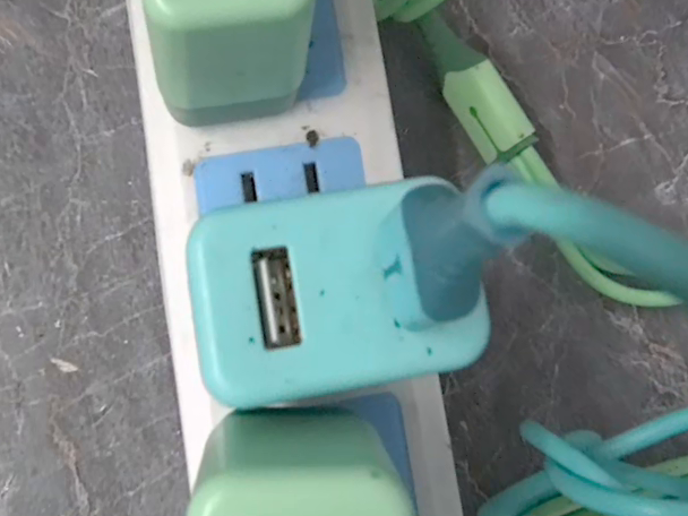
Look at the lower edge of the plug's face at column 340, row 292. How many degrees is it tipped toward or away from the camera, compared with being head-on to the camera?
toward the camera by 4 degrees
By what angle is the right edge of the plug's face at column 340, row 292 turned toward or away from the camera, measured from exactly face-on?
away from the camera by 3 degrees
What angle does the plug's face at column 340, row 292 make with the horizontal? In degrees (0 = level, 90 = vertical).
5 degrees
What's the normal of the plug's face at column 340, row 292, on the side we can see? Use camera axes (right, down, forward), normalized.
(0.05, -0.12, -0.99)
